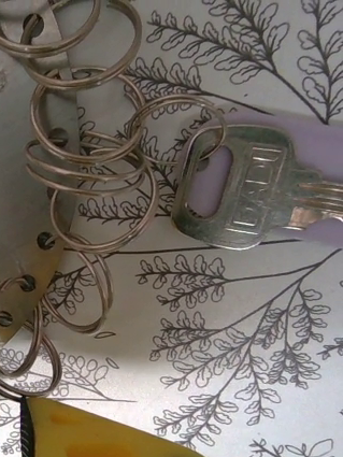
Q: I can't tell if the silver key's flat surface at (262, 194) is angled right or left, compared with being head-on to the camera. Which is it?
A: right
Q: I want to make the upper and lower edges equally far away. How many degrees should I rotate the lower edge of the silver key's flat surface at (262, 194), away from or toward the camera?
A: turn it 10 degrees toward the camera
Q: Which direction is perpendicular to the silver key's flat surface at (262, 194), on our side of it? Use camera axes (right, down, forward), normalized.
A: [0.14, 0.23, -0.96]
